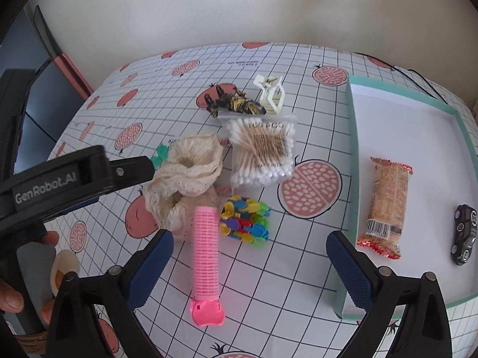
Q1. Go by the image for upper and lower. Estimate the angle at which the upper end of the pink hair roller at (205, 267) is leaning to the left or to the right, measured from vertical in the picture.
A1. 0°

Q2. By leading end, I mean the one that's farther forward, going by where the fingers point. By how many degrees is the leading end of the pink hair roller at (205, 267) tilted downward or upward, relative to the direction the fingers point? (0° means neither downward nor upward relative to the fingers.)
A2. 56° upward

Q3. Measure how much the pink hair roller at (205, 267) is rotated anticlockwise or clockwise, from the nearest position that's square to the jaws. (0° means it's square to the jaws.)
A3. 0°

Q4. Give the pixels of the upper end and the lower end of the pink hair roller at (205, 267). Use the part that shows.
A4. (207, 206) and (208, 326)

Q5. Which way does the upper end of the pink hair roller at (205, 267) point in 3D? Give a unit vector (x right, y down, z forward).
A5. x=0.01, y=-0.95, z=0.31

